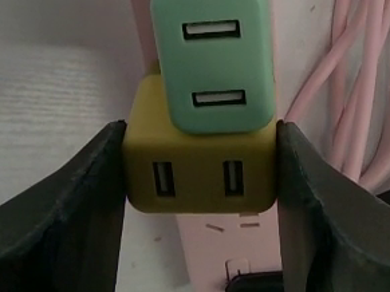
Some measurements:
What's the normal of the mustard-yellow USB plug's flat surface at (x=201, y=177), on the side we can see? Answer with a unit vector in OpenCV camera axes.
x=-0.08, y=0.59, z=-0.80

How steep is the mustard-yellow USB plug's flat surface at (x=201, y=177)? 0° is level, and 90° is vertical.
35 degrees

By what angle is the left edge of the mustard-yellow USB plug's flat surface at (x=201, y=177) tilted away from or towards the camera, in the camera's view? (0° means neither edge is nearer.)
Away from the camera by 5 degrees

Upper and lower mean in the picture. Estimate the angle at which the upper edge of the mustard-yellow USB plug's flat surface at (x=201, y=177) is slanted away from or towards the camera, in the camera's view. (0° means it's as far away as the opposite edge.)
Towards the camera by 39 degrees

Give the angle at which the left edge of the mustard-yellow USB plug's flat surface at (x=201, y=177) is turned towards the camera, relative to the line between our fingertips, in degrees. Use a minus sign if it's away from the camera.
-2

